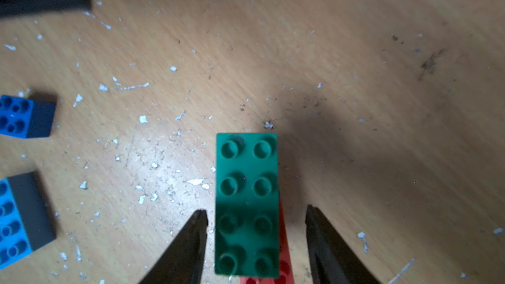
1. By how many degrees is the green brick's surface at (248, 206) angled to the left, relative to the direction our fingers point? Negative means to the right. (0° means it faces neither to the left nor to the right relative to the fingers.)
2
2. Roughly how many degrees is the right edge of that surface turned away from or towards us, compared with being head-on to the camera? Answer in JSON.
{"direction": "towards", "degrees": 3}
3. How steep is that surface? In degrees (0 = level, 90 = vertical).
3°
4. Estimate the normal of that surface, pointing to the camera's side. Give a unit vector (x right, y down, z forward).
x=-0.03, y=0.03, z=-1.00
